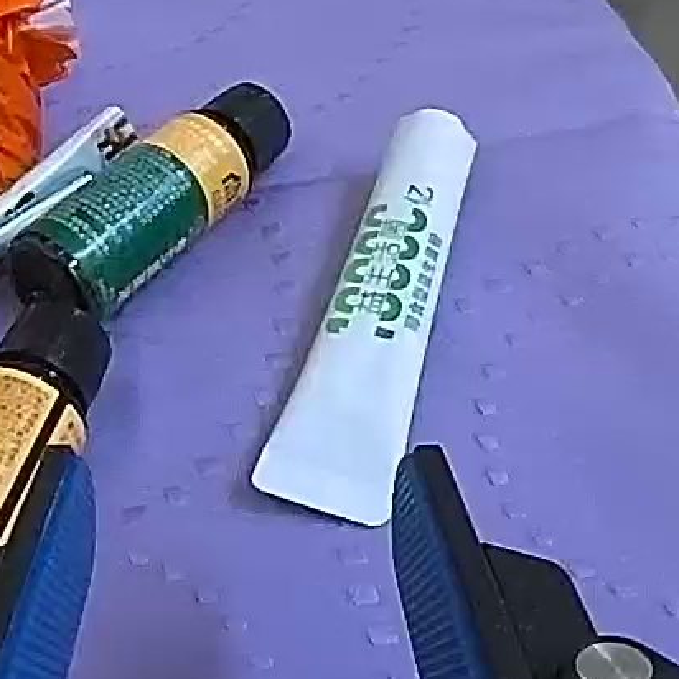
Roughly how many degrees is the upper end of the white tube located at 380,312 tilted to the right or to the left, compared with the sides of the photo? To the right by 19°.
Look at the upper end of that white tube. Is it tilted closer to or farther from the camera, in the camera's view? Farther from the camera.
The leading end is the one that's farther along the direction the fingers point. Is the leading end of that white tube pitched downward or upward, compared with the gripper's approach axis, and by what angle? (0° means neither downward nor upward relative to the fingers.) Upward by 35°.
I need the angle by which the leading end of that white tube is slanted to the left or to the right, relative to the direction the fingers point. To the right by 24°.
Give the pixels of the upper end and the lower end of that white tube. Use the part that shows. 445,110 and 311,513
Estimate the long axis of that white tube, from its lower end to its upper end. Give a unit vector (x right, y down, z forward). x=0.28, y=-0.78, z=0.55
